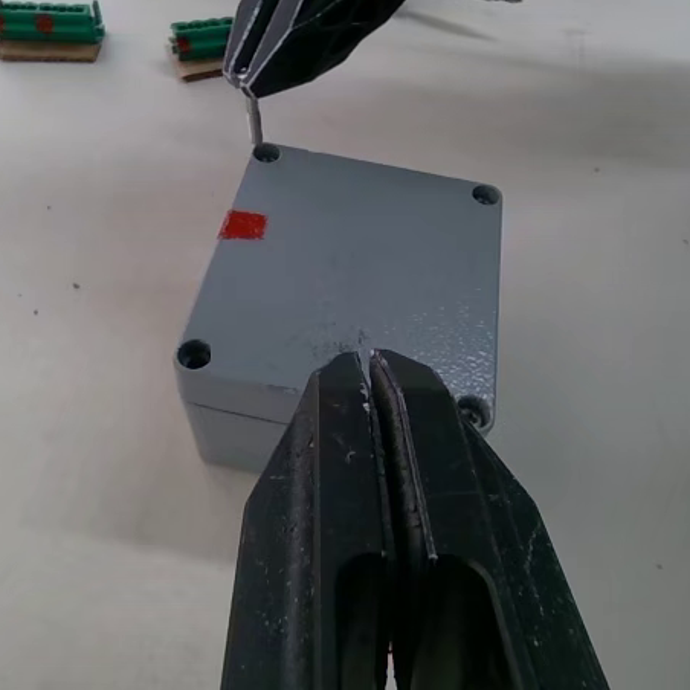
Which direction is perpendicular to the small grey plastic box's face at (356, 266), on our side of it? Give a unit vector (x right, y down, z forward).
x=0.11, y=-0.52, z=-0.85
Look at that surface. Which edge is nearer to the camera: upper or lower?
the lower edge
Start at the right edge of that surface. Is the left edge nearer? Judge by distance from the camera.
yes
